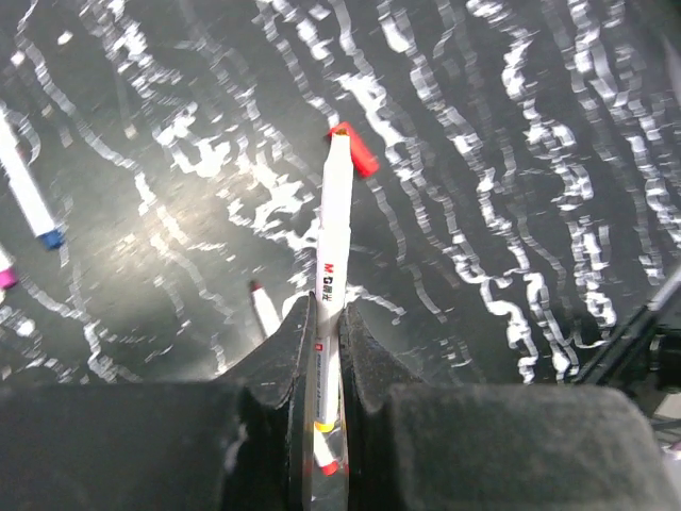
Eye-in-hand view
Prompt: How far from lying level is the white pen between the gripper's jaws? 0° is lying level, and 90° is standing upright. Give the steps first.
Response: Ends: upper (340, 129); lower (324, 431)
Axis, lower to upper (right, down, forward): (0.05, -0.85, -0.53)
Up: (0.42, -0.09, -0.90)
Result: 35°.

